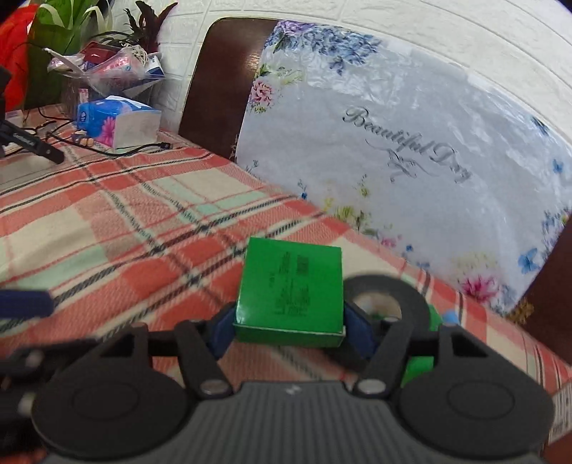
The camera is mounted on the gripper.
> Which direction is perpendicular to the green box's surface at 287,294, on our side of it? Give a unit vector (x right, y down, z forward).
[0.05, -0.69, -0.72]
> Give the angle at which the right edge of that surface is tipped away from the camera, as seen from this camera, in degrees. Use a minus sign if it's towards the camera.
3
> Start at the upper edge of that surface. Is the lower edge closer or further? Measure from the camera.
closer
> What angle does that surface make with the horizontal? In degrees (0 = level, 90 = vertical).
19°
